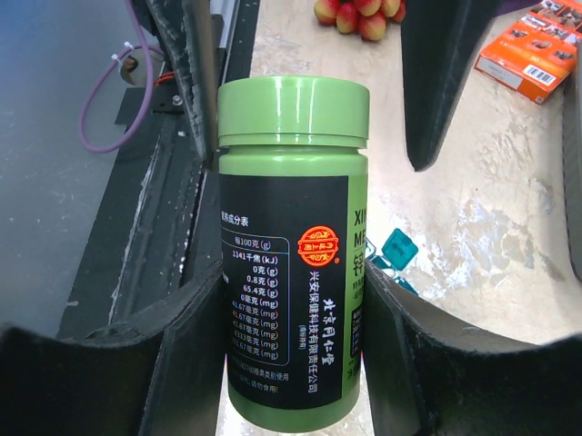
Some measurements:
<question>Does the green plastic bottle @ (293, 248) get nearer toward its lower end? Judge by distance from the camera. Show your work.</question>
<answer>Ends: lower (297, 431); upper (289, 76)
Axis, upper to lower (right, down, forward): [0.02, 0.99, 0.17]
Result: No</answer>
